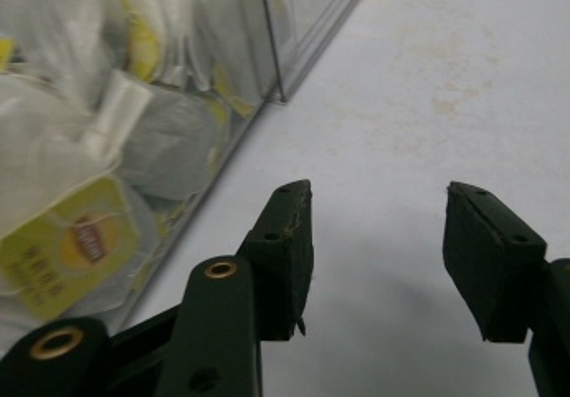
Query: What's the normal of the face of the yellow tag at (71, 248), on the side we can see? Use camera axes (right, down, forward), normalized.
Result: (0.88, 0.23, -0.41)
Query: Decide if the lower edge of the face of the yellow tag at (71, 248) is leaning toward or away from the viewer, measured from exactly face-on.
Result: Away from the viewer
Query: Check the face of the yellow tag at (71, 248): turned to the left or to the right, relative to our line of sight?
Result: To the right
